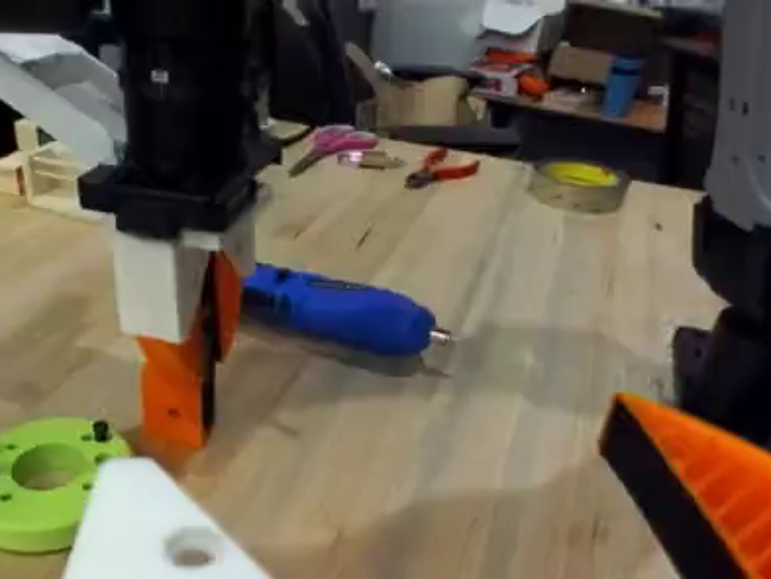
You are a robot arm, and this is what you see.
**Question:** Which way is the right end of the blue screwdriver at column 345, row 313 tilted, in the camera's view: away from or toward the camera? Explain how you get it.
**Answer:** Ends: right column 451, row 341; left column 242, row 287
Axis, left to right (right, down, forward): x=0.95, y=0.24, z=-0.22
Result: Toward the camera.

